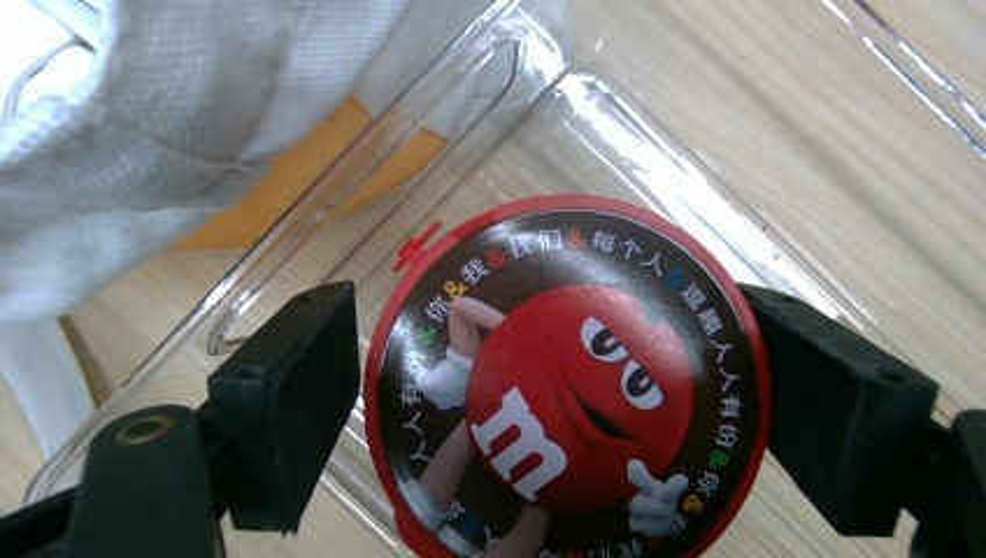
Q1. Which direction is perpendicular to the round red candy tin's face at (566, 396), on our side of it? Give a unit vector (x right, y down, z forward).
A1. [-0.01, 0.00, -1.00]

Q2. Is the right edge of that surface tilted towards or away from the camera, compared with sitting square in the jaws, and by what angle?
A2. 1 deg towards the camera

